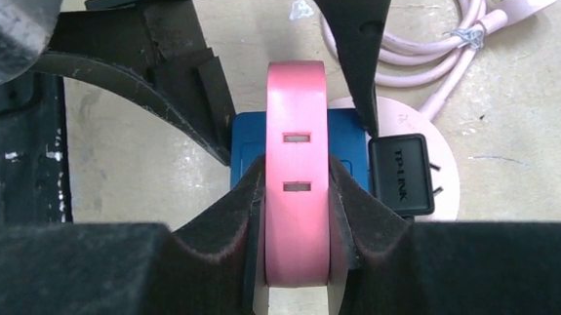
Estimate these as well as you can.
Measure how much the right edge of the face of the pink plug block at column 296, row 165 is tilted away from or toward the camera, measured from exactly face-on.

toward by 1°

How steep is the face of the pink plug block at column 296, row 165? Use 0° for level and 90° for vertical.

6°

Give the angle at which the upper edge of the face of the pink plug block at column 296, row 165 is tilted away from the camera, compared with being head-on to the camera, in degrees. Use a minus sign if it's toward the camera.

8

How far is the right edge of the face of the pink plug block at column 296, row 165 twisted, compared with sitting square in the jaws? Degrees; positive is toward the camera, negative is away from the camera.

1

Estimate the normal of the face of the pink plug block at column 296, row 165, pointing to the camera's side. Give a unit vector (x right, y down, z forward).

[-0.06, -0.15, -0.99]

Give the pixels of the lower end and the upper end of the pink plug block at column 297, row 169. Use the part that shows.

column 300, row 286 and column 294, row 61

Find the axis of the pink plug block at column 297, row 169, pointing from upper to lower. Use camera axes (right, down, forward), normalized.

[0.02, 0.99, -0.14]

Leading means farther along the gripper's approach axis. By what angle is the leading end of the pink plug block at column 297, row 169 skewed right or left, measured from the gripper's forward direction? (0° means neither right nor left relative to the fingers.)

left by 2°

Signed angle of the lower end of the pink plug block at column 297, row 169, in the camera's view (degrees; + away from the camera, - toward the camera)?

-7

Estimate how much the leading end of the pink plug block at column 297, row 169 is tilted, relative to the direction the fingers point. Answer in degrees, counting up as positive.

26

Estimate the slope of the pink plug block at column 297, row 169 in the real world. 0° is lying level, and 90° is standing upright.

1°

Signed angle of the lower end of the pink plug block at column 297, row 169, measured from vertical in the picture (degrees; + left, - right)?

-2

